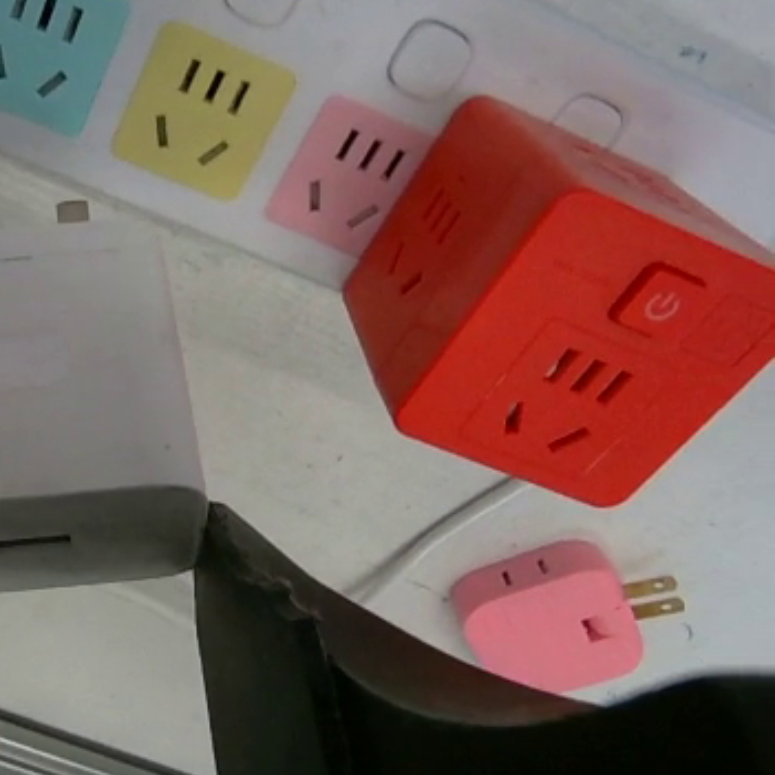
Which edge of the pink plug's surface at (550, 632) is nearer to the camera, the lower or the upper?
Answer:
Upper
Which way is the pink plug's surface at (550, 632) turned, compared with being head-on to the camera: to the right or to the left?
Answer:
Right
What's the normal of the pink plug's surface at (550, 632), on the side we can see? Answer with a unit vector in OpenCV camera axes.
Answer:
(0.22, 0.53, -0.82)
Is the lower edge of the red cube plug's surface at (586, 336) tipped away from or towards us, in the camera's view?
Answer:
Away
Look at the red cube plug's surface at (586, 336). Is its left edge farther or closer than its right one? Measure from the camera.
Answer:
Closer
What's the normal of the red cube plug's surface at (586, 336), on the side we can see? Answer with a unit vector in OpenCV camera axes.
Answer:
(0.20, 0.55, -0.81)
